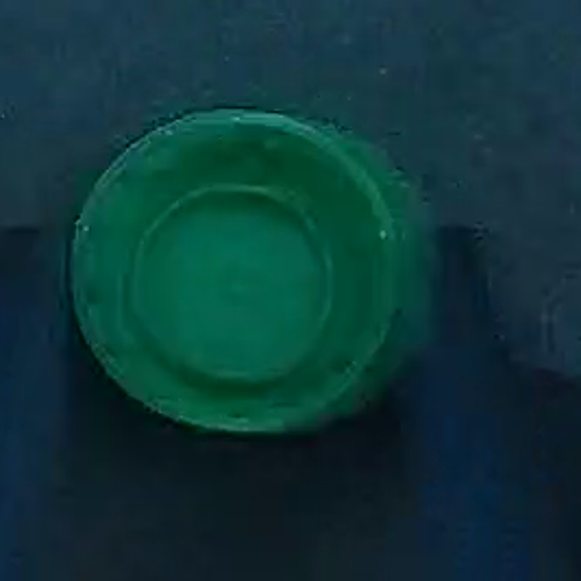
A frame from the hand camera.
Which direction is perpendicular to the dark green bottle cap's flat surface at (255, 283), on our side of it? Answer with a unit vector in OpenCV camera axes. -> x=0.02, y=0.01, z=-1.00
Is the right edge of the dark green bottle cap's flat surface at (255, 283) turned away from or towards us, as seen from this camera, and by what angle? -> 0°
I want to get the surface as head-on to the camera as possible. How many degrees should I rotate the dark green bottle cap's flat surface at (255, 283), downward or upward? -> 0°
